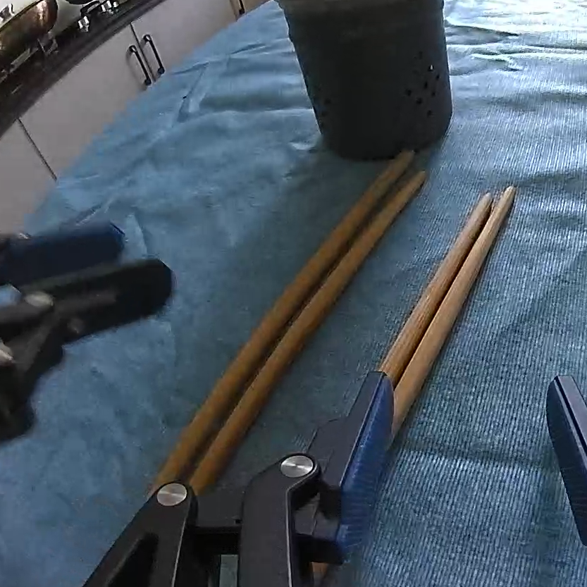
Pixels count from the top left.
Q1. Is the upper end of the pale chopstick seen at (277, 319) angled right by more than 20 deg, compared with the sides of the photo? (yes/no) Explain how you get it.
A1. Ends: upper (411, 153); lower (162, 494)
Result: Yes.

